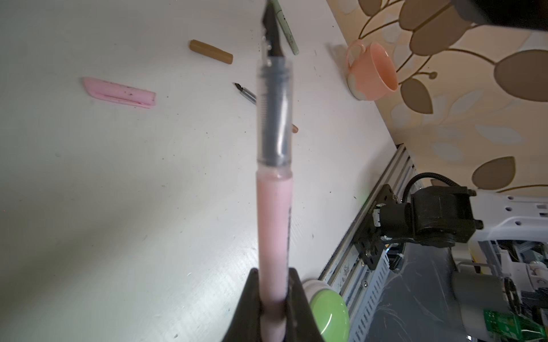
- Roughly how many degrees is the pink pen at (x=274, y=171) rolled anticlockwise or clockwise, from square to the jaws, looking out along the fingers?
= 0 degrees
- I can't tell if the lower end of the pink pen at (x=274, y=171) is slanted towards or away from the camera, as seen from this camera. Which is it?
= away
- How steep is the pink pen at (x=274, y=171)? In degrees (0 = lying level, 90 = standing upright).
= 27 degrees
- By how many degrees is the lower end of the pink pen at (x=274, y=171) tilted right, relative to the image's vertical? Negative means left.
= 0
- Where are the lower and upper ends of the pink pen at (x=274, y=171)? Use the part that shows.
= (x=275, y=341) and (x=274, y=1)
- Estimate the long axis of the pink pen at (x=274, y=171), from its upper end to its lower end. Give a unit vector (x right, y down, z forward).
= [0.00, 0.96, 0.28]
